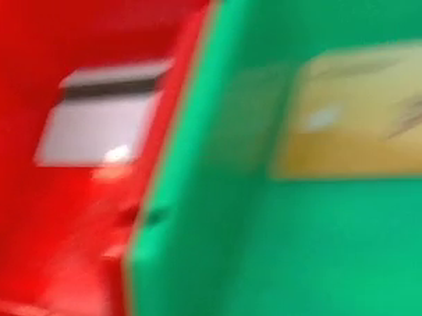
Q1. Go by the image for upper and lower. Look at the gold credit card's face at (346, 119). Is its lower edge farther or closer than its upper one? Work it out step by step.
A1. Normal (right, down, forward): [-0.28, -0.45, -0.85]
Result: Closer

